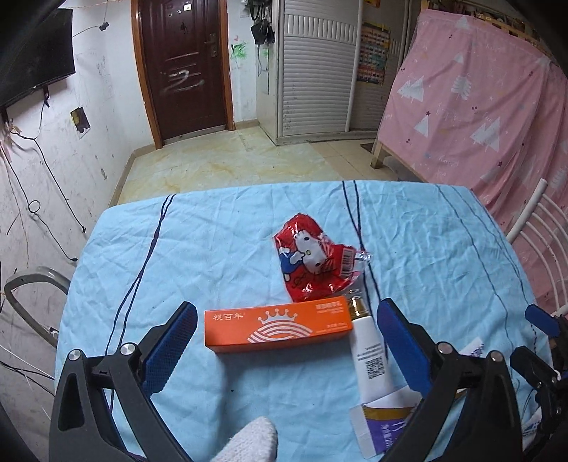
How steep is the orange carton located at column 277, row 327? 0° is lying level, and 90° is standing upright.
1 degree

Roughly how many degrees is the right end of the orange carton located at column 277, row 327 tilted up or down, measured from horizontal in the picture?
up by 8 degrees

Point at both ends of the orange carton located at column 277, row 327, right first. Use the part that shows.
column 349, row 313 and column 204, row 335

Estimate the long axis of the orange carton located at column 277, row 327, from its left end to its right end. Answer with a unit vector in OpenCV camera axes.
[0.99, -0.11, 0.13]

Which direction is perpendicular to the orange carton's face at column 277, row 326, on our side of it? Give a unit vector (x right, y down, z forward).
[0.03, -0.64, -0.76]

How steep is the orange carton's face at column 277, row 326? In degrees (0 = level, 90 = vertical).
2 degrees

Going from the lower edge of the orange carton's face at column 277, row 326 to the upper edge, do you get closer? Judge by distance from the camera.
nope

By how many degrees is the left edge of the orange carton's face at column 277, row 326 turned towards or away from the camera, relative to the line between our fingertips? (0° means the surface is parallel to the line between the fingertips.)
towards the camera by 1 degree

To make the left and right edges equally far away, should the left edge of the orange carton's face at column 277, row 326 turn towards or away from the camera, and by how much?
0 degrees

